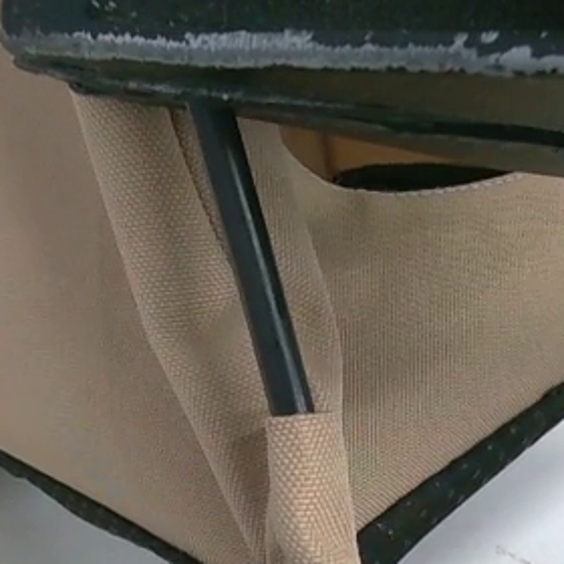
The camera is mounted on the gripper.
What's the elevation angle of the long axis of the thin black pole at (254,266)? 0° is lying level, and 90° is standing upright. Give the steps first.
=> Ends: upper (211,99); lower (293,416)
Axis, lower to upper (right, down, forward): [-0.24, -0.96, -0.11]
Up: [0.17, -0.77, -0.61]
Result: 50°
